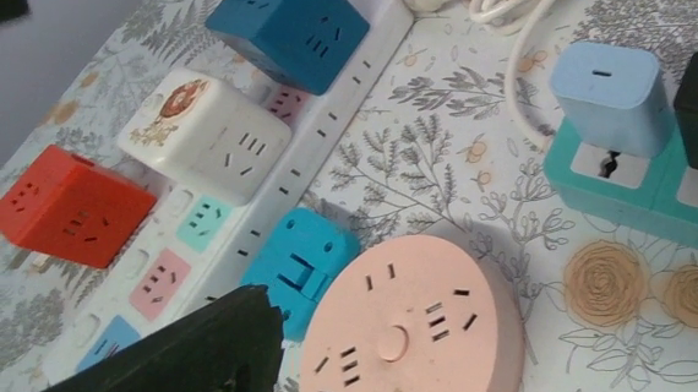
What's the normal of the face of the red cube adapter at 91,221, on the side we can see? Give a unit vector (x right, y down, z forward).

x=0.62, y=0.28, z=-0.73

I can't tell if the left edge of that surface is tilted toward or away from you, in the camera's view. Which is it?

Toward.

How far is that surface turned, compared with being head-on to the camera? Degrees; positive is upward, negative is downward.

-19

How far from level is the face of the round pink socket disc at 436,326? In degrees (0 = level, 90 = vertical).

0°.

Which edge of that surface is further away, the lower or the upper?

Upper.

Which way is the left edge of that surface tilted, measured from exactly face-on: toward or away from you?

Away.

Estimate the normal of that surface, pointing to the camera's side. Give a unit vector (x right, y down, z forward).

x=-0.60, y=-0.41, z=-0.69

